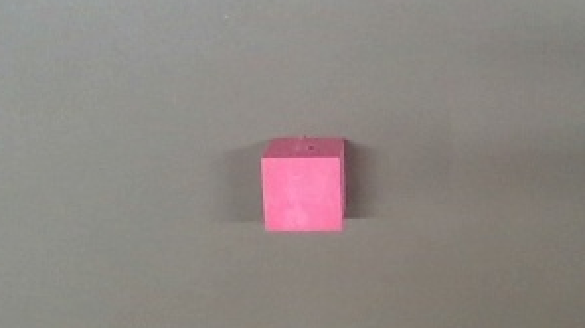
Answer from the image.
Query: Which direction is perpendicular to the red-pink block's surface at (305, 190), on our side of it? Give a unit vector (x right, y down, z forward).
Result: (-0.14, 0.26, -0.96)
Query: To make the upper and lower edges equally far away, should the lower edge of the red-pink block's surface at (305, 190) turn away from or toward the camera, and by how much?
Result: turn it 17 deg toward the camera
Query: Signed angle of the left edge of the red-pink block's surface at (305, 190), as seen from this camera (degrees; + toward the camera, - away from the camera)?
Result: -7
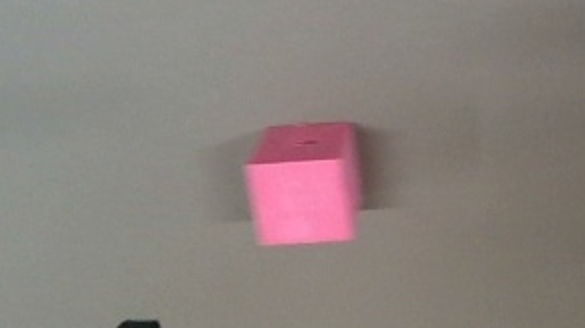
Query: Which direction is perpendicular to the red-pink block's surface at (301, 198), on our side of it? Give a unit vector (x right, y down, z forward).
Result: (-0.20, 0.42, -0.88)
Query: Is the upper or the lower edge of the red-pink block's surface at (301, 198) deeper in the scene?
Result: lower
